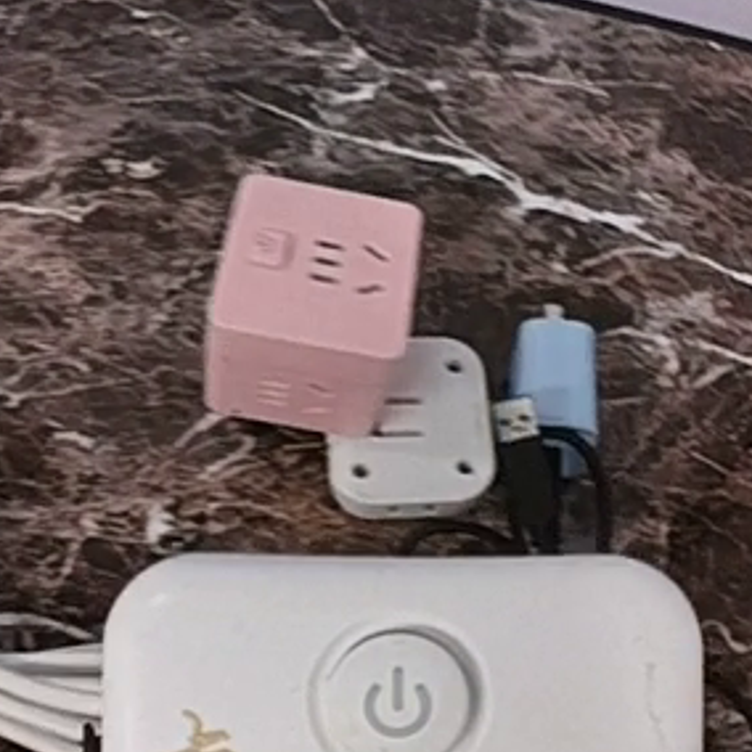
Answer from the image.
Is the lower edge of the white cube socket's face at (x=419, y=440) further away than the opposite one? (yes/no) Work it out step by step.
Normal (right, down, forward): x=0.04, y=-0.47, z=-0.88
Result: no

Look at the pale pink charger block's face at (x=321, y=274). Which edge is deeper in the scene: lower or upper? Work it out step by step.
Normal (right, down, forward): x=0.17, y=-0.45, z=-0.88
Result: the upper edge

